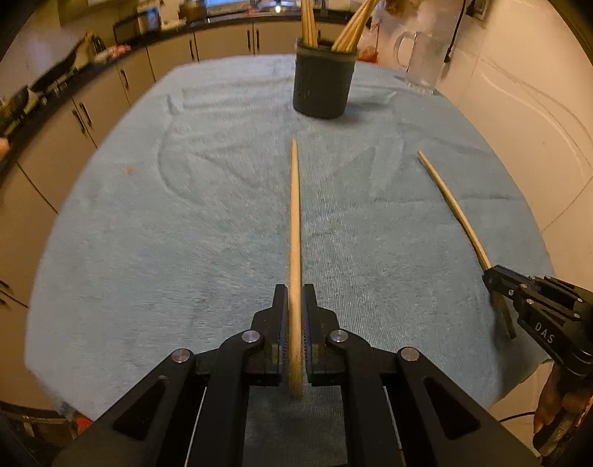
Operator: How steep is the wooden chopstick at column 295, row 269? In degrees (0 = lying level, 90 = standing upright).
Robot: 8 deg.
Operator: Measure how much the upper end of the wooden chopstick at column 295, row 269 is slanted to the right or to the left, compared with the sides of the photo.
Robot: 0 deg.
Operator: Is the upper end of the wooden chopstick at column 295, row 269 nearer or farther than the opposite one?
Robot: Farther.
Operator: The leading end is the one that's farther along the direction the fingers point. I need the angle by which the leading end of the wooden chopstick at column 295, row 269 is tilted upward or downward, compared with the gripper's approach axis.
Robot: Up by 35 deg.
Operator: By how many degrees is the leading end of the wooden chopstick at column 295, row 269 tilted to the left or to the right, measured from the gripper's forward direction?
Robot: 0 deg.
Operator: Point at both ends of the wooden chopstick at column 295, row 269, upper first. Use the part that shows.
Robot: column 295, row 138 and column 295, row 398
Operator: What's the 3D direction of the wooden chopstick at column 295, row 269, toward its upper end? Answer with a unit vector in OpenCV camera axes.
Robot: [0.00, -0.78, 0.63]
